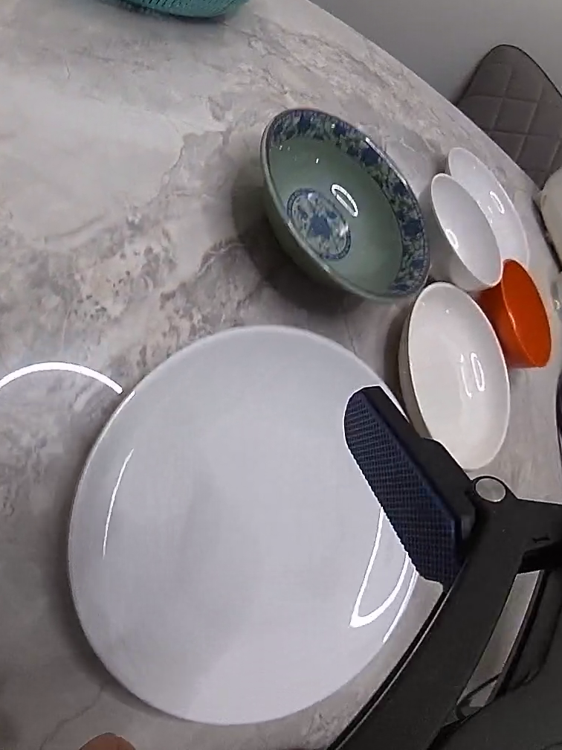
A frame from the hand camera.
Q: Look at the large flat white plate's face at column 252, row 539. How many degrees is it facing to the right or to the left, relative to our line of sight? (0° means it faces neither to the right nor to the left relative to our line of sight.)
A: to the right by 32 degrees
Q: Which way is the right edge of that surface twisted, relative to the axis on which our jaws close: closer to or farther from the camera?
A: farther from the camera
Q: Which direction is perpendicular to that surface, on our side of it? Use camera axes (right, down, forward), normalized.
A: [0.57, -0.23, -0.79]
